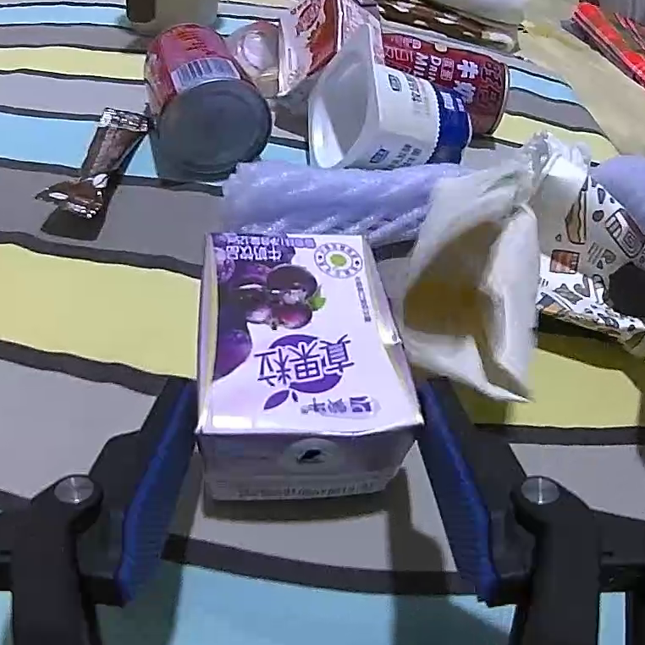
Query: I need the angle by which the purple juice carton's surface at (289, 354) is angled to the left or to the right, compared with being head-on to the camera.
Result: 4 degrees to the right
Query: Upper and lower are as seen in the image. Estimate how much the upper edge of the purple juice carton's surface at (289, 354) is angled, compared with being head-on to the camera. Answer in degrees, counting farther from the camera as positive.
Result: 34
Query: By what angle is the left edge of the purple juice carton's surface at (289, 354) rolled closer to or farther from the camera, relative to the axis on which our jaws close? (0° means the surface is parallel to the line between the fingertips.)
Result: 4 degrees closer to the camera
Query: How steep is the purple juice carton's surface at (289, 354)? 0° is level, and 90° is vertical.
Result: 4 degrees
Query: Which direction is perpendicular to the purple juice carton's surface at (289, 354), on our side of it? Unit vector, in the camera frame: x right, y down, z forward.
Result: [0.11, -0.61, -0.78]
